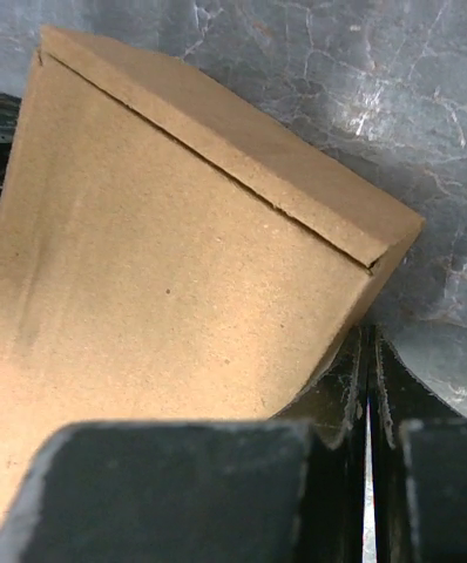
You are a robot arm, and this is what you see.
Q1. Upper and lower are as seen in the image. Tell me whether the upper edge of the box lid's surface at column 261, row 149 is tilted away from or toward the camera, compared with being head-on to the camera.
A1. away

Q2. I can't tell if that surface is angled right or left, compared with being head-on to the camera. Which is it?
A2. right

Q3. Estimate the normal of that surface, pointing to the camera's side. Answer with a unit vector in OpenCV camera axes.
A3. [0.38, -0.79, -0.48]

